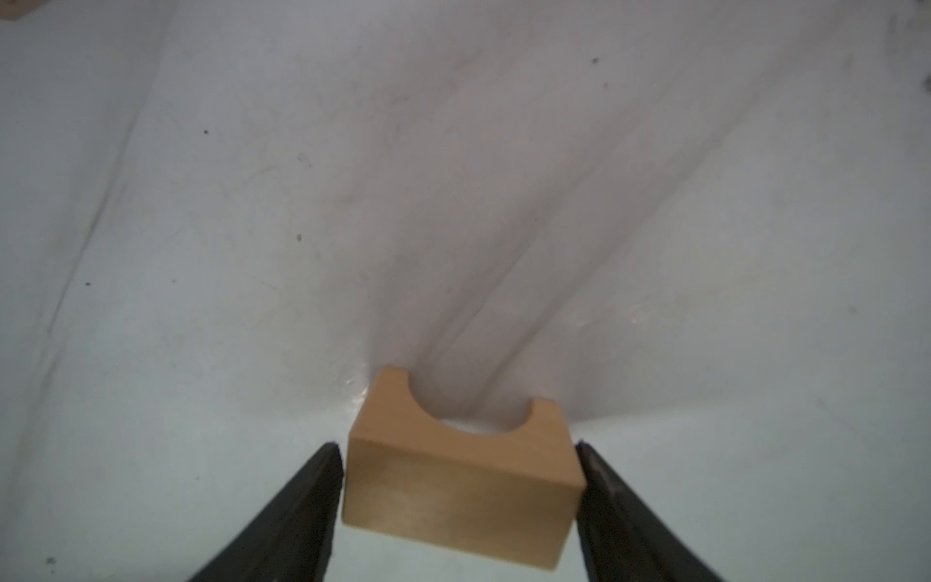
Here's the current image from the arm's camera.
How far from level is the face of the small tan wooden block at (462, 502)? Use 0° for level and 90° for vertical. 1 degree
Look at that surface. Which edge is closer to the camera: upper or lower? Upper
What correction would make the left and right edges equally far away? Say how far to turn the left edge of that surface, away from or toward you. Turn it toward me by 5 degrees
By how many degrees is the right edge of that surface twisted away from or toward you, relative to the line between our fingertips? Toward by 5 degrees
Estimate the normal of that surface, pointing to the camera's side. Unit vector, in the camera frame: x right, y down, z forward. (-0.04, 0.33, -0.94)
